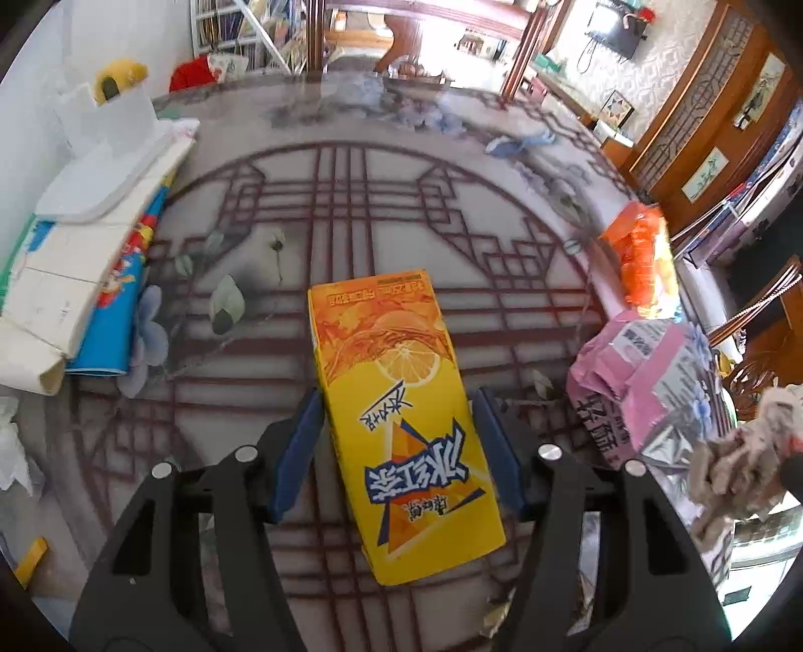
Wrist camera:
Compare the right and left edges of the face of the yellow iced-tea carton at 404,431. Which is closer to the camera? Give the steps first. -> Normal (right, down, forward): [0.13, -0.36, -0.92]
Result: left
